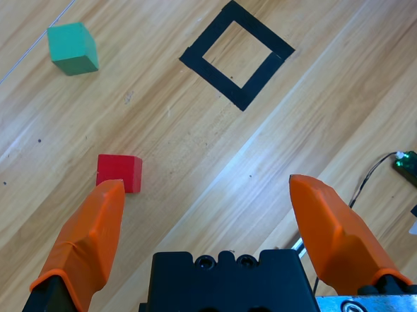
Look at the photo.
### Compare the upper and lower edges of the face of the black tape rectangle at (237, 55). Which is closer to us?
lower

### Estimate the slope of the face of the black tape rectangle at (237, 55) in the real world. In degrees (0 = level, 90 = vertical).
0°

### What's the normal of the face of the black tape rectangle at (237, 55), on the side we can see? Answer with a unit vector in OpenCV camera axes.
[0.04, -0.12, -0.99]

